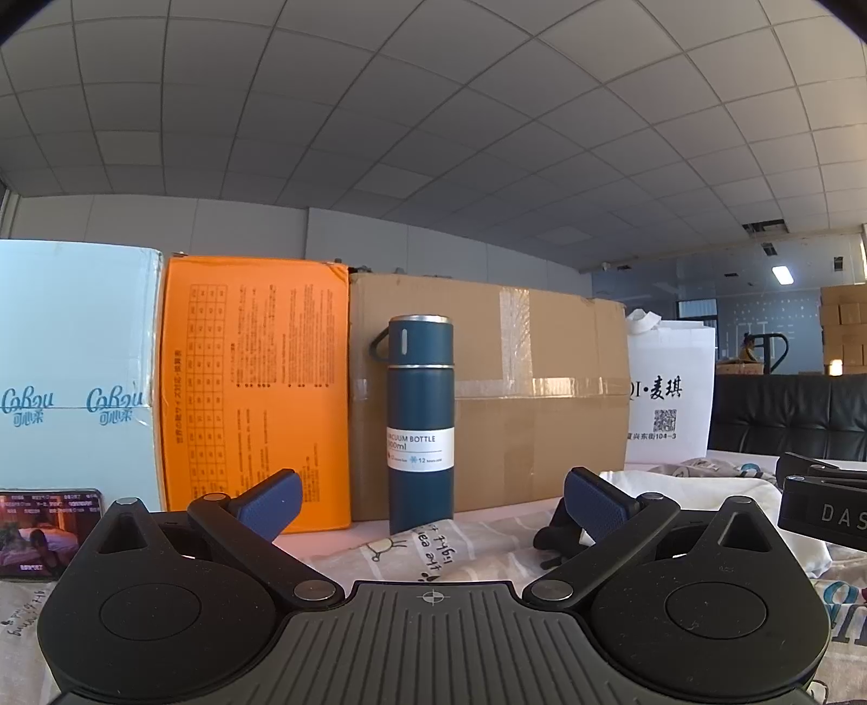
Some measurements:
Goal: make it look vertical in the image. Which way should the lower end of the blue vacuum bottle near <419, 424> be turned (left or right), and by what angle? turn it left by 1°
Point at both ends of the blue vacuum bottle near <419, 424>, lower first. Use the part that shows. <421, 533> and <418, 315>
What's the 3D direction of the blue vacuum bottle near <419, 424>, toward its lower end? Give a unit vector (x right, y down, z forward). x=0.01, y=1.00, z=-0.05
